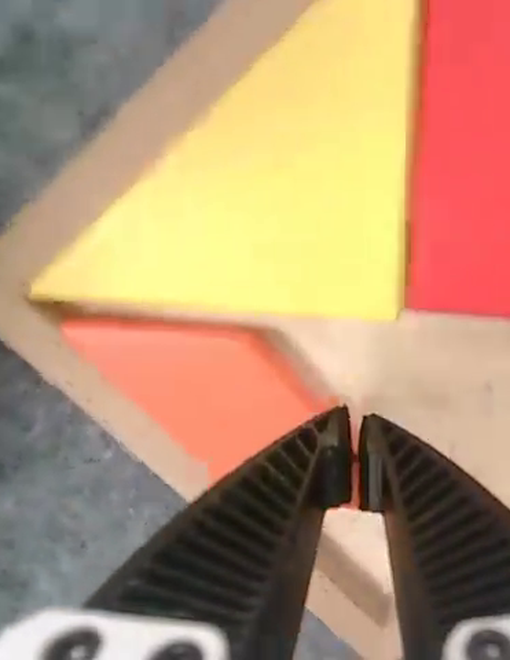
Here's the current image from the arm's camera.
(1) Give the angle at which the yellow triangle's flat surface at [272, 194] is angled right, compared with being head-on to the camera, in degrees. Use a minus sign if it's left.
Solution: -11
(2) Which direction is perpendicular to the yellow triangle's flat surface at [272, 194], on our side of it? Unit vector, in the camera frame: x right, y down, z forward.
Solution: x=-0.21, y=0.29, z=-0.94
